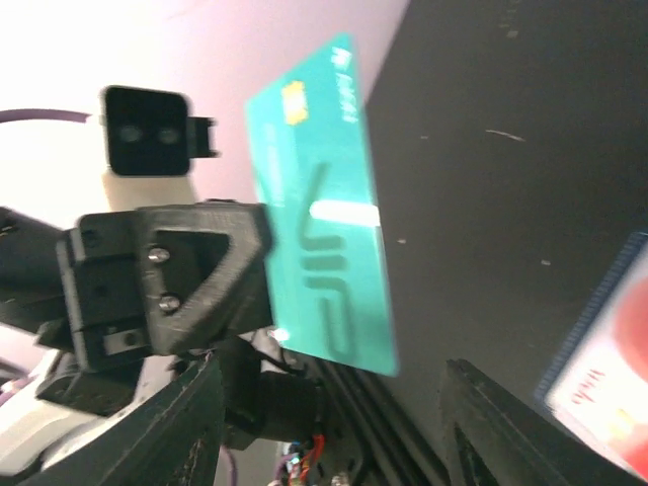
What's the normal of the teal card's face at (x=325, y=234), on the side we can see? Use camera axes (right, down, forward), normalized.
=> [-0.75, 0.12, -0.65]
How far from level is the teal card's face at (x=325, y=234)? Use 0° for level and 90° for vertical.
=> 31°.
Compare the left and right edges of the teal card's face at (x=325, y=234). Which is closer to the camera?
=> Right.
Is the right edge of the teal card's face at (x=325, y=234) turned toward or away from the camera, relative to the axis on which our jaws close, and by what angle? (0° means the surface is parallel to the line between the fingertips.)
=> Toward by 48°.
